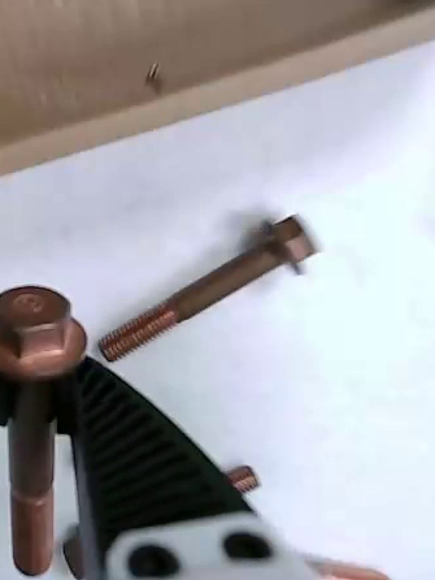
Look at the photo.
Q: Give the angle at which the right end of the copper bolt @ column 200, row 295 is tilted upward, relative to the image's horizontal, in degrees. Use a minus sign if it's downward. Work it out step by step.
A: Ends: right column 307, row 233; left column 102, row 352
Result: 30
